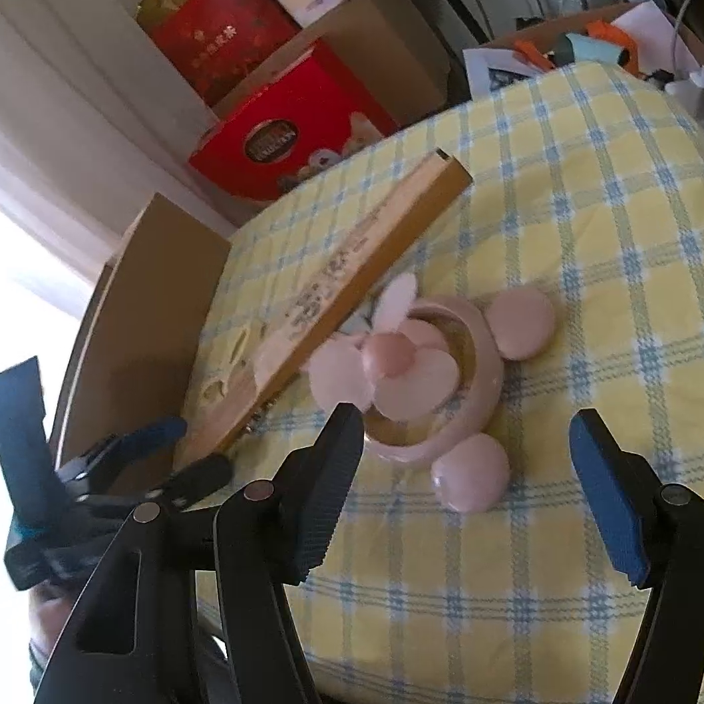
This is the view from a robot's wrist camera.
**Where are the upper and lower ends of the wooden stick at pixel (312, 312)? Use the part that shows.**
(455, 159) and (186, 476)

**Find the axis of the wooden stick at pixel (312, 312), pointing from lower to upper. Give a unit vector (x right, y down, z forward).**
x=0.63, y=-0.67, z=-0.39

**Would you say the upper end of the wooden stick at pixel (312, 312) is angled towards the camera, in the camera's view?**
yes

